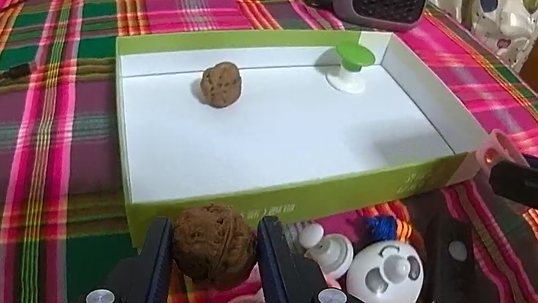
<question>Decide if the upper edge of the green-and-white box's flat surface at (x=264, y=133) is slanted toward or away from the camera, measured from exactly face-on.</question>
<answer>Away</answer>
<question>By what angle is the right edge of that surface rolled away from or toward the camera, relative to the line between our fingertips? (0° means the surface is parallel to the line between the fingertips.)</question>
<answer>Away by 4°</answer>
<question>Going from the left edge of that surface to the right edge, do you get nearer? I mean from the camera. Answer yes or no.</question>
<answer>No</answer>
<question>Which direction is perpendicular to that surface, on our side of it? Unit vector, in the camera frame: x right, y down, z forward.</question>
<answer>(0.19, -0.67, -0.71)</answer>
